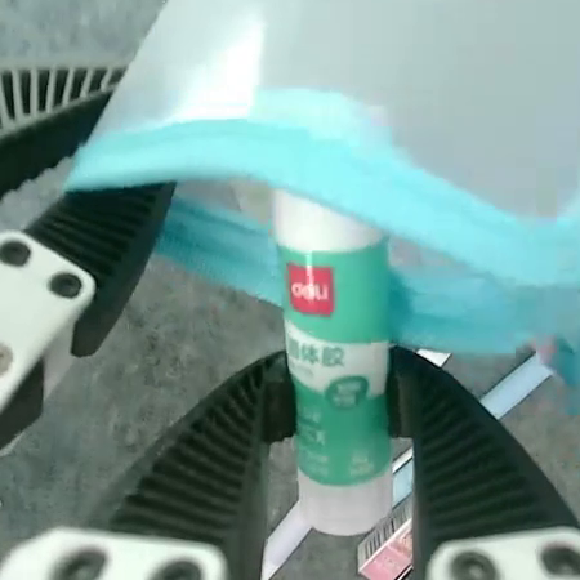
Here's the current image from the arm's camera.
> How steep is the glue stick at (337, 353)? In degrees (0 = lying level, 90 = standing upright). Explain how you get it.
Ends: upper (331, 188); lower (344, 535)
Axis, lower to upper (right, down, forward): (-0.06, -0.95, -0.30)
Up: (-0.09, 0.22, -0.97)
Result: 5°
